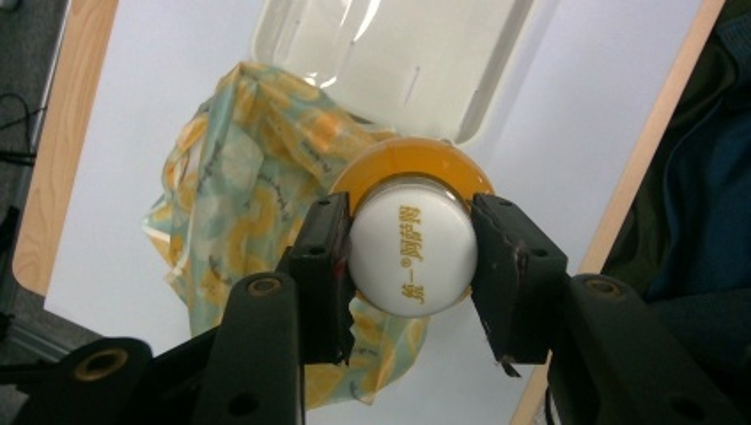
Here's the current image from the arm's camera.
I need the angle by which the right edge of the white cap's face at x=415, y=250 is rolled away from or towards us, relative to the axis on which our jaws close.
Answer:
towards us by 4°
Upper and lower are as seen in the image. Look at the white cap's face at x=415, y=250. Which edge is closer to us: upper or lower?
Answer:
the upper edge
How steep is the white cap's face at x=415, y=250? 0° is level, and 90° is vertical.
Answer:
7°
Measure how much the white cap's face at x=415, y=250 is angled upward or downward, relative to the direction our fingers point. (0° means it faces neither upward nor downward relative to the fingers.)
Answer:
upward by 6°
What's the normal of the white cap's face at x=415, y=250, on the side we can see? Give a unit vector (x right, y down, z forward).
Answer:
[-0.07, 0.20, -0.98]
